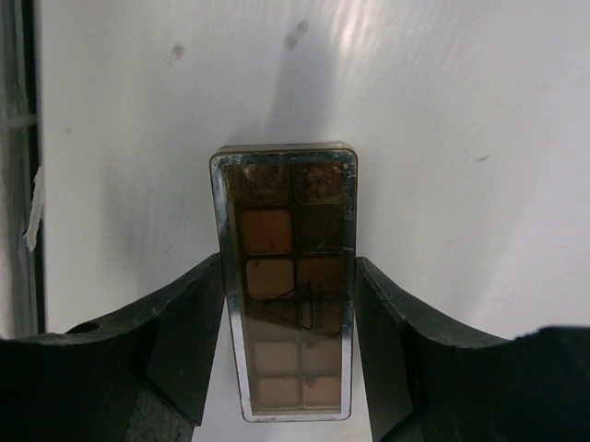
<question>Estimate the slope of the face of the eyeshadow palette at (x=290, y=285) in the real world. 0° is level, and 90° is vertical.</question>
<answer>2°</answer>
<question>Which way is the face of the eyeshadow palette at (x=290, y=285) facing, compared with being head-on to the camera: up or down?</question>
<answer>down</answer>
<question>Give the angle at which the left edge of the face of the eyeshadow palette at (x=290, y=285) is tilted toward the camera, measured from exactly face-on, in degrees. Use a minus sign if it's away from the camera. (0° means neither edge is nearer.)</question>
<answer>-1</answer>
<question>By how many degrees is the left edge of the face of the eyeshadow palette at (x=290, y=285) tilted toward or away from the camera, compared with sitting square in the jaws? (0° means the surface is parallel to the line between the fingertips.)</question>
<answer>1° toward the camera</answer>
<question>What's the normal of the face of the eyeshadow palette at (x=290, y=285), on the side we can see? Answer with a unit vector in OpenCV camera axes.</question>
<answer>x=-0.01, y=0.35, z=-0.94</answer>
